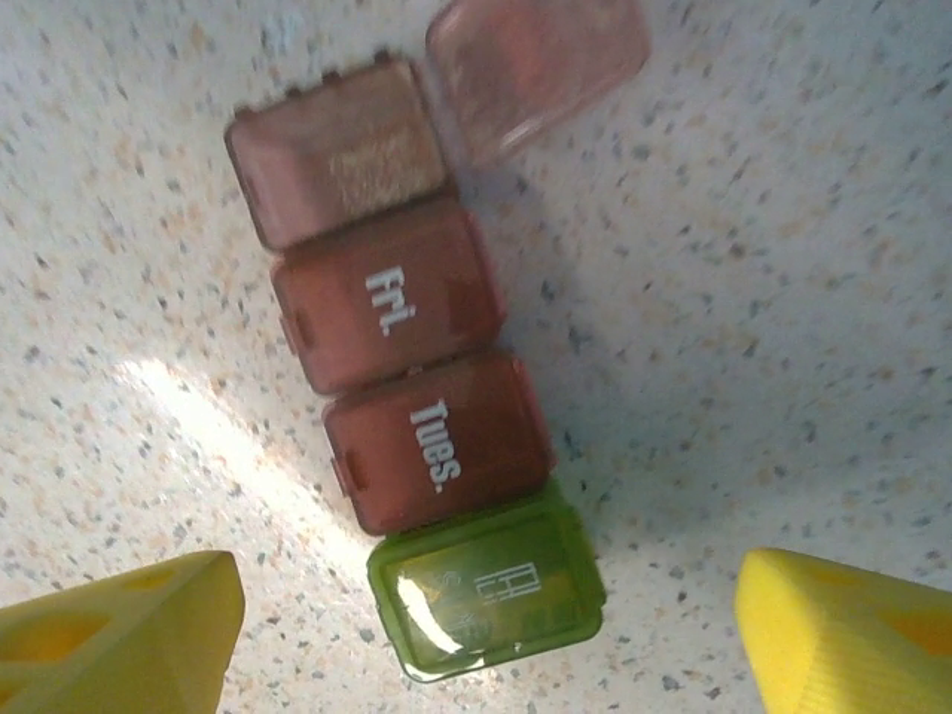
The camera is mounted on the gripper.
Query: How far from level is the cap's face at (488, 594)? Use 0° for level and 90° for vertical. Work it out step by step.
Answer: Normal (right, down, forward): [-0.09, 0.00, -1.00]
Up: [-0.08, 0.07, -0.99]
Result: 4°.
